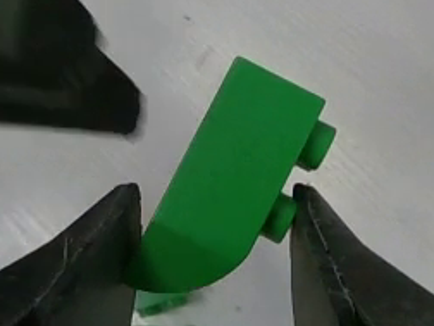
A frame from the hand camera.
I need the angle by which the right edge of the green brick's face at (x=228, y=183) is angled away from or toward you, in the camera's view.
Toward by 4°.

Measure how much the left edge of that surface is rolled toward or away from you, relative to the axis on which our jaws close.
Away by 2°.

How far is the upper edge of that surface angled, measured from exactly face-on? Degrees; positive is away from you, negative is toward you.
1

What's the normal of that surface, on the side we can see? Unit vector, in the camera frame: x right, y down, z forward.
[-0.08, -0.05, -1.00]

